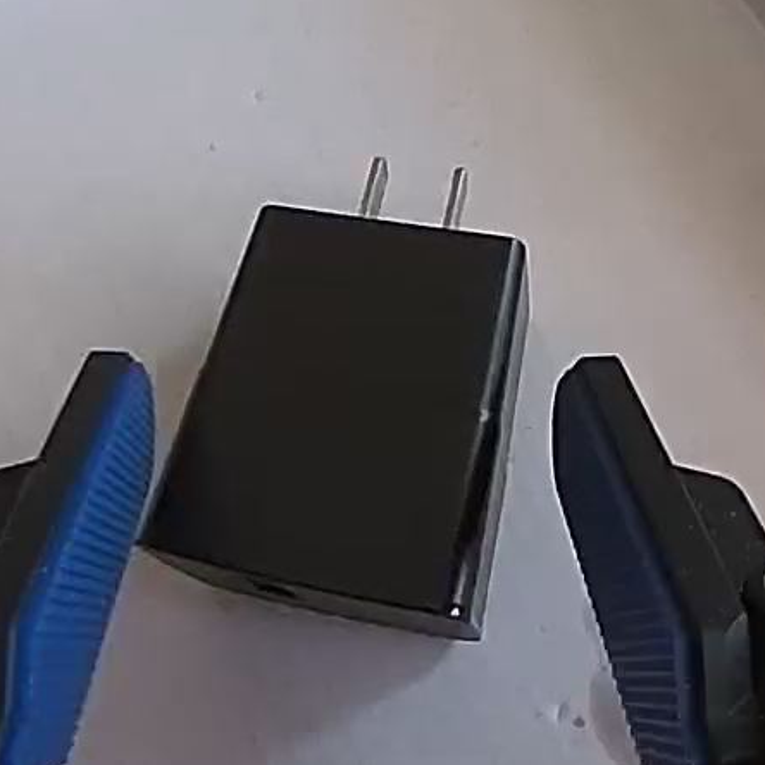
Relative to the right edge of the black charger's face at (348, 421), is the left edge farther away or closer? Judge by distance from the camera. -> Farther away
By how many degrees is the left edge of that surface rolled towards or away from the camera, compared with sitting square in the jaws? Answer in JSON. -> {"direction": "away", "degrees": 10}
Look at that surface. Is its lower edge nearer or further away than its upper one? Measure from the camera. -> Nearer
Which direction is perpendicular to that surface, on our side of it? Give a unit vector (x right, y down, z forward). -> (-0.14, -0.36, -0.92)
